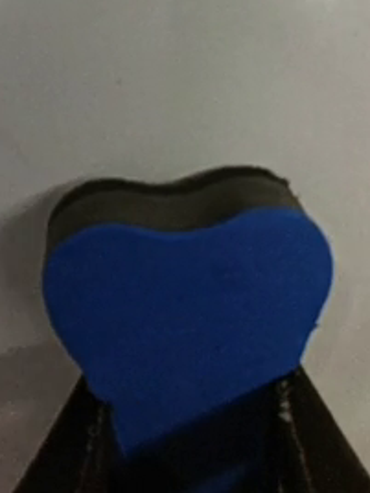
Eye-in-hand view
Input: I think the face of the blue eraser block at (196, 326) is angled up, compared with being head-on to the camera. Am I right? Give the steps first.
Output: Normal (right, down, forward): [0.09, 0.38, -0.92]
Result: No
